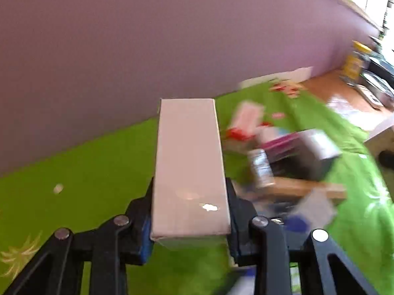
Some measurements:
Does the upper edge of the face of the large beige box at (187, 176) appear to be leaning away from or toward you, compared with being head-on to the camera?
away from me

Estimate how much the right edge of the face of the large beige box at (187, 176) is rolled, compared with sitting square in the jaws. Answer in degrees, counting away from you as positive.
-1

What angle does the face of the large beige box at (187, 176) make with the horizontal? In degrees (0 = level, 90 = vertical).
11 degrees

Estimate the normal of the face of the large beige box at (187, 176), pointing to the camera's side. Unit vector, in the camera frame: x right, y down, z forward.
(0.03, -0.54, -0.84)

